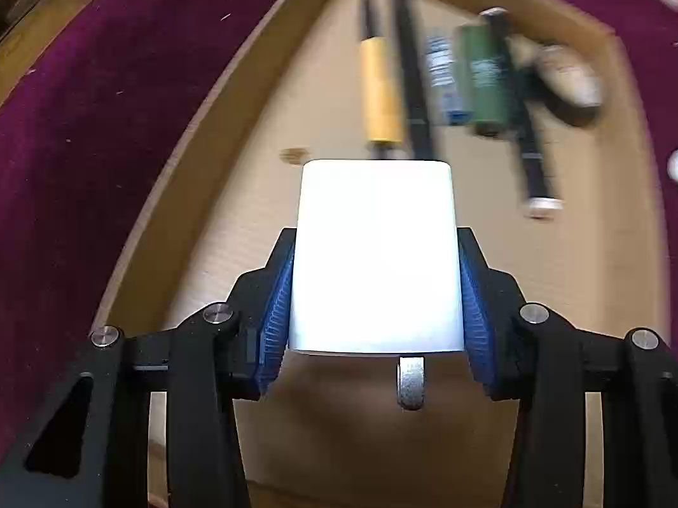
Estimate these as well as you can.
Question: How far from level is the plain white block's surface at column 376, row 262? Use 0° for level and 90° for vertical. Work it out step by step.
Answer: Normal (right, down, forward): (-0.05, -0.29, -0.96)
Up: (0.15, -0.26, -0.95)
Result: 12°

